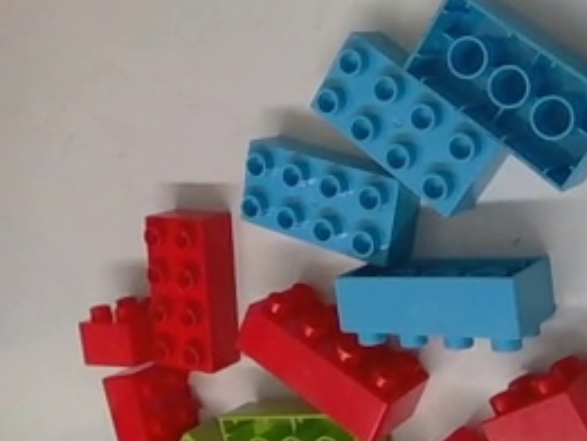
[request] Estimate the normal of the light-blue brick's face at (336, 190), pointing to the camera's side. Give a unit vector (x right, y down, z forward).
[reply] [-0.56, 0.17, -0.81]
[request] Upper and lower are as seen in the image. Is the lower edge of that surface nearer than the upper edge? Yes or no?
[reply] No
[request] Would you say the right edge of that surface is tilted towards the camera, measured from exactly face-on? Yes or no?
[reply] Yes
